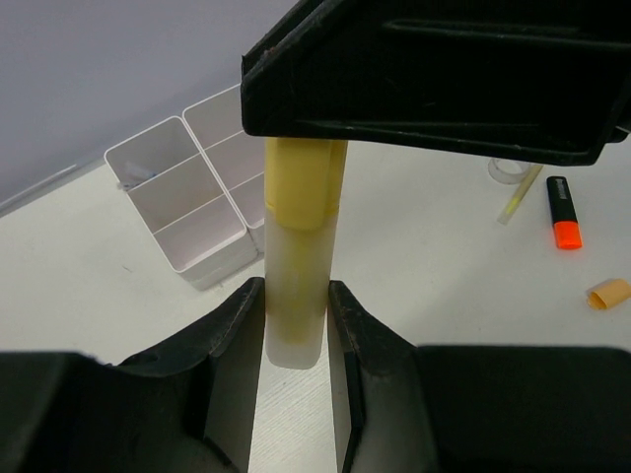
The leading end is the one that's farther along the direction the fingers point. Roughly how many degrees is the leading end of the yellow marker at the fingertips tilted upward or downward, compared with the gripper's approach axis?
75° upward
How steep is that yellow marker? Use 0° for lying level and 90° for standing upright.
61°
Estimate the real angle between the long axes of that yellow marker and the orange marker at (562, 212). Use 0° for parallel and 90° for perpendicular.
62°
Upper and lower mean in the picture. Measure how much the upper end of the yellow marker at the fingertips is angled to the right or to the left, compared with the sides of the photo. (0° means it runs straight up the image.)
3° to the right
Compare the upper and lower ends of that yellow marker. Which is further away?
the lower end
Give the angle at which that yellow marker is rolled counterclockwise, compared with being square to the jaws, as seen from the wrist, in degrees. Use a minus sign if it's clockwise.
-4
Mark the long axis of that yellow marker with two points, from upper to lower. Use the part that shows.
(305, 138) and (292, 368)
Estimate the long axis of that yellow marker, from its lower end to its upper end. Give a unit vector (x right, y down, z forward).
[0.07, -0.82, -0.57]
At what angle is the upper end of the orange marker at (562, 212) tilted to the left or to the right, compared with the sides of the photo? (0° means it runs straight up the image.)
12° to the left
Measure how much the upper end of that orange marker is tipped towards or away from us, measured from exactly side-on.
29° away from us
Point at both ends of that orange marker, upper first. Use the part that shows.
(554, 175) and (570, 249)
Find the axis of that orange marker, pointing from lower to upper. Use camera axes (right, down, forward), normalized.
[0.10, -0.88, 0.46]
